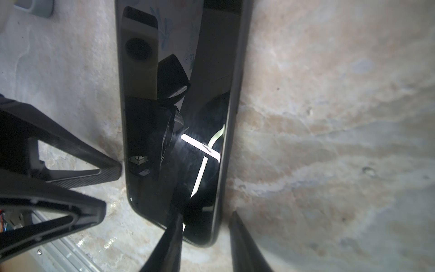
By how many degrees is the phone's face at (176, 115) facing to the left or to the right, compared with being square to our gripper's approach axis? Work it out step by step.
Normal (right, down, forward): (-0.28, 0.22, -0.93)
Fingers: (-0.08, -0.45, 0.89)
Result: 22 degrees left.
